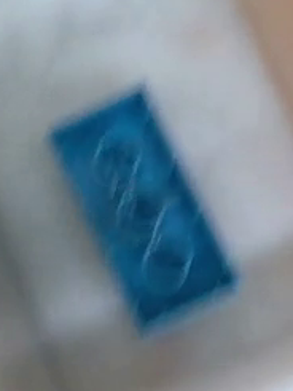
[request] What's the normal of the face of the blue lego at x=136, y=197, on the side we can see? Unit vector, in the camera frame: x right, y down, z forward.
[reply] (-0.01, -0.23, -0.97)
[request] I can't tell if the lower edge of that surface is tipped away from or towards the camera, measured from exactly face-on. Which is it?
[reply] Towards
